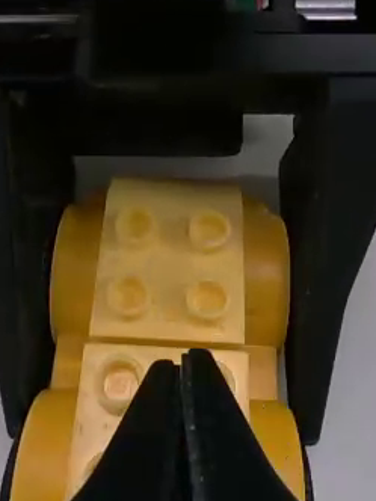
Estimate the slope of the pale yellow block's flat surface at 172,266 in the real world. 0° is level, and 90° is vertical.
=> 4 degrees
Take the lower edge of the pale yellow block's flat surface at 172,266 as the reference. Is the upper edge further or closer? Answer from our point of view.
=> further
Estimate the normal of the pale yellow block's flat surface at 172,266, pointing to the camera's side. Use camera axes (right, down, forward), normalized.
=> (0.04, -0.41, -0.91)
